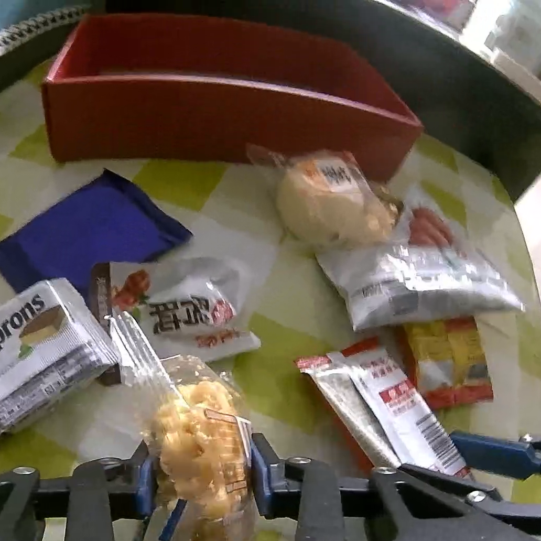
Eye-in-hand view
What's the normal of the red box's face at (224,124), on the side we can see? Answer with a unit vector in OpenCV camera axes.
x=0.17, y=0.79, z=-0.58
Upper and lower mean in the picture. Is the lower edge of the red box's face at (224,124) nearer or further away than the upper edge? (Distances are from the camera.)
further away
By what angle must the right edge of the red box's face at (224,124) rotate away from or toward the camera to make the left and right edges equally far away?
turn it 8 degrees toward the camera
